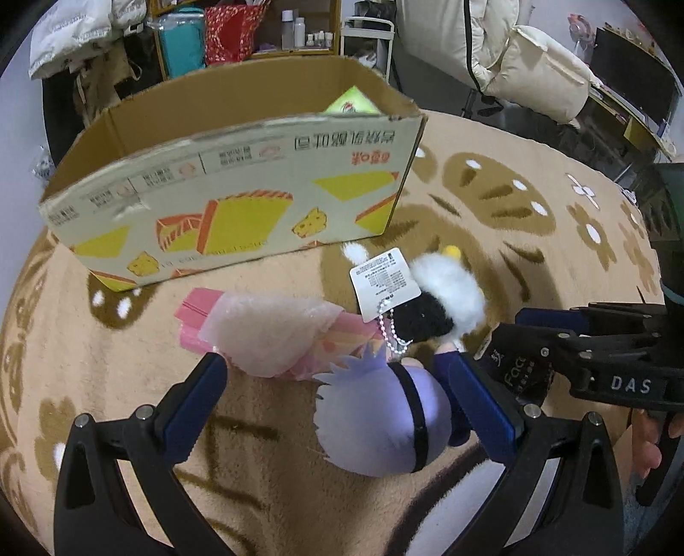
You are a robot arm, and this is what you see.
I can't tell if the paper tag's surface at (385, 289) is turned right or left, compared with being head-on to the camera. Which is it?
left

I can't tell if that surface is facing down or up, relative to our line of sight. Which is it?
up

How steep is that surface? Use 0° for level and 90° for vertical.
39°

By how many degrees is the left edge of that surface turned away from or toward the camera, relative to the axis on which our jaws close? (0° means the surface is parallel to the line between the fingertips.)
33° away

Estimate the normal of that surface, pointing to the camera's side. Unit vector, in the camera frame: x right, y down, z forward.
x=-0.52, y=-0.64, z=-0.57

